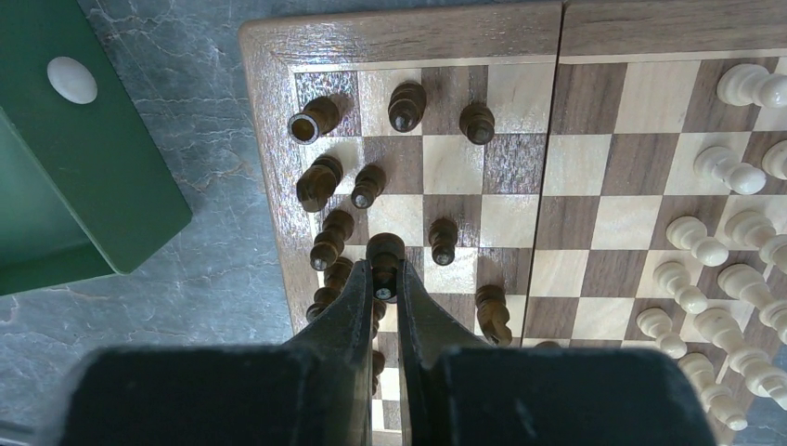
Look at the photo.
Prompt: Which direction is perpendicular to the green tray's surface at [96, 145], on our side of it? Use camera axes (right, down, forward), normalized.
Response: x=0.95, y=-0.21, z=-0.23

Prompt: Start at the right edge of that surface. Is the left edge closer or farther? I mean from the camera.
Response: closer

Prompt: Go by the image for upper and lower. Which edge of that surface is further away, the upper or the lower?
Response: upper

